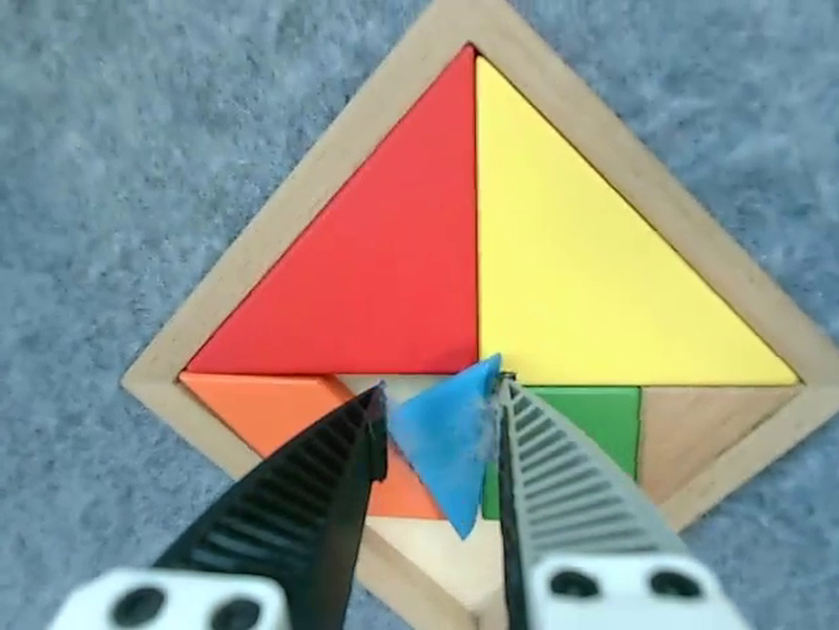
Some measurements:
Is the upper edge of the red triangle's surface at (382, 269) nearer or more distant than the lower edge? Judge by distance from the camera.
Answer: nearer
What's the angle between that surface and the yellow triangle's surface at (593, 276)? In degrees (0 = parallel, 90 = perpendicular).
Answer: 2 deg
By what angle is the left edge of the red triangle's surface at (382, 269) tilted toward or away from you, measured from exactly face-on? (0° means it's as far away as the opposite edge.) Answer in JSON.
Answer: {"direction": "away", "degrees": 10}
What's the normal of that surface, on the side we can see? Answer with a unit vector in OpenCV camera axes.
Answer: [-0.12, 0.27, -0.95]
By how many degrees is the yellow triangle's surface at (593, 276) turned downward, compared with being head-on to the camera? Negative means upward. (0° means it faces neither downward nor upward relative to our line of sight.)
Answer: 12
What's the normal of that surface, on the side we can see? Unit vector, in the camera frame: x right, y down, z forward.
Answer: [-0.09, 0.26, -0.96]
